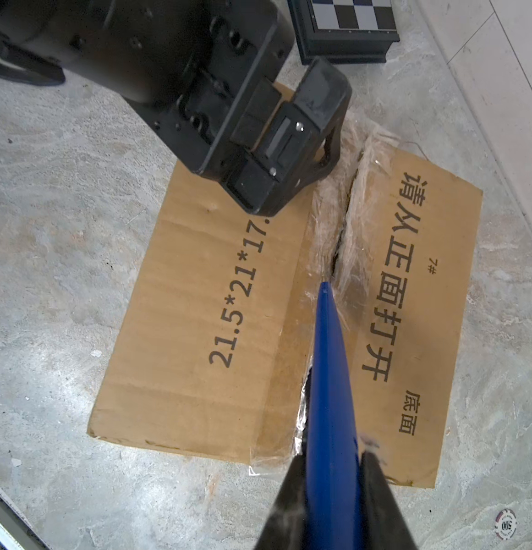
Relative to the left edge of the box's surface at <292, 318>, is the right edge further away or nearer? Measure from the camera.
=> Further away
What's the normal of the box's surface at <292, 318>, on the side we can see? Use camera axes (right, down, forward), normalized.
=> [0.09, -0.11, -0.99]
